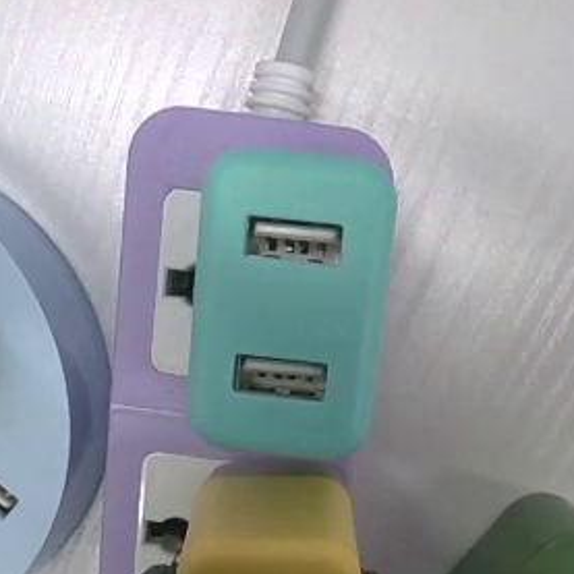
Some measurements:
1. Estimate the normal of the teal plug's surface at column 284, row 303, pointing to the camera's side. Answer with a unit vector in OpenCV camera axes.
x=-0.10, y=0.06, z=-0.99
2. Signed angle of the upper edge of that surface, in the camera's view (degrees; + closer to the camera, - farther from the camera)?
4
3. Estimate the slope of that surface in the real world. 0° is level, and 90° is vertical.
3 degrees
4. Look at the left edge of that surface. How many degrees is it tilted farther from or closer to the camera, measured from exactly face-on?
farther from the camera by 6 degrees
